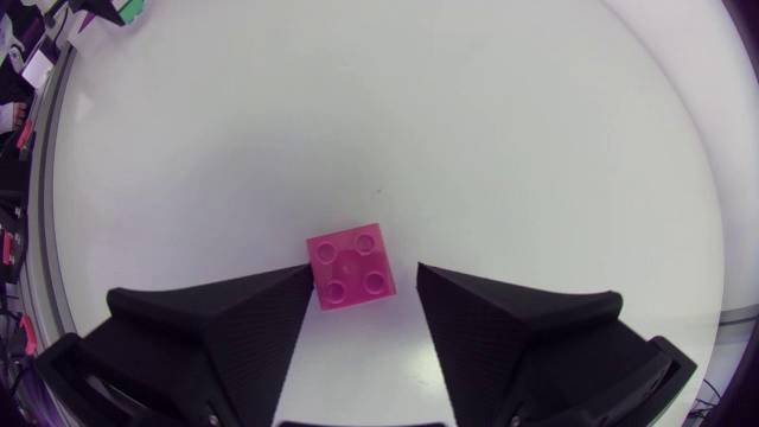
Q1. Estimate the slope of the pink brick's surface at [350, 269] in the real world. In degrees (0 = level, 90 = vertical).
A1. 3 degrees

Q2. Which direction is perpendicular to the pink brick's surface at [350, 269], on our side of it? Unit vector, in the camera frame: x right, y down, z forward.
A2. [0.04, -0.18, -0.98]

